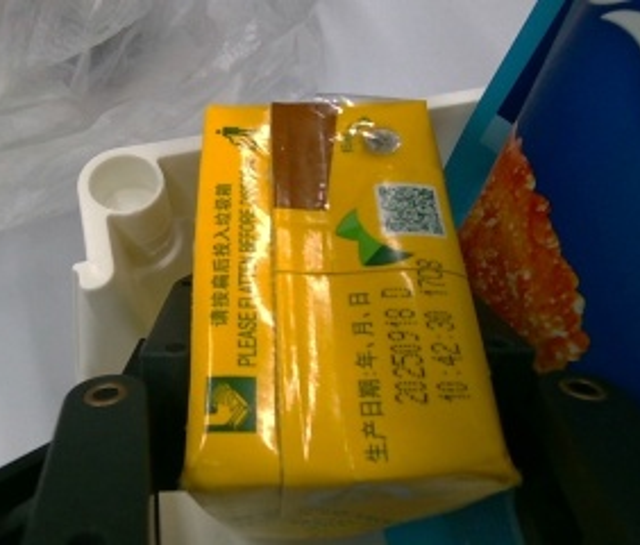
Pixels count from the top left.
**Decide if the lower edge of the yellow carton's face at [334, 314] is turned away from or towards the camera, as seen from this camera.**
Towards the camera

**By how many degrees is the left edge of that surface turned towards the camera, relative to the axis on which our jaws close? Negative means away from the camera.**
-3

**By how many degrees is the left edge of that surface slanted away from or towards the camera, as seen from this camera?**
Towards the camera by 4 deg

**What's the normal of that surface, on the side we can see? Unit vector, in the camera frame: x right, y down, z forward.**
[0.04, -0.43, -0.90]

